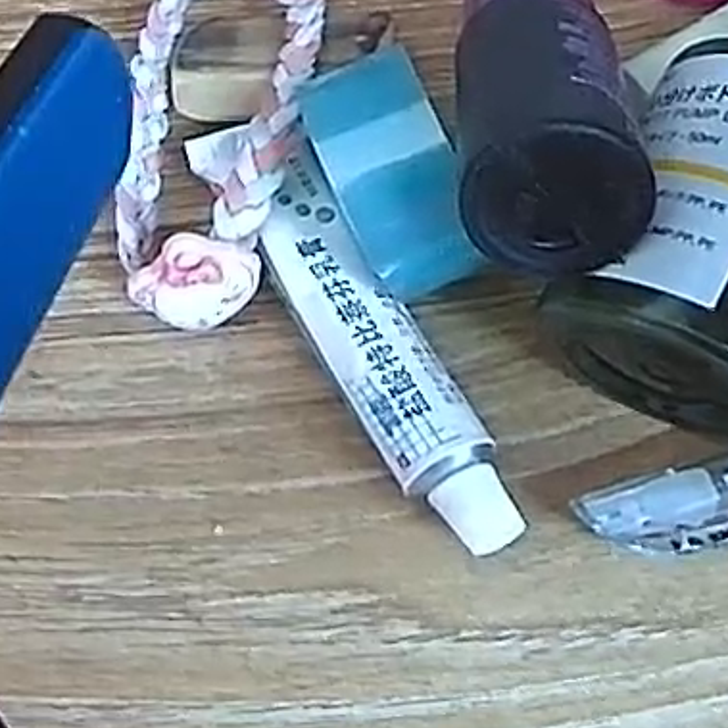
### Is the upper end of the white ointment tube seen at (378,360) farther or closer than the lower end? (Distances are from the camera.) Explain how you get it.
Ends: upper (266,165); lower (502,547)
Axis, lower to upper (right, down, forward): x=-0.45, y=-0.81, z=0.38
Result: Farther.

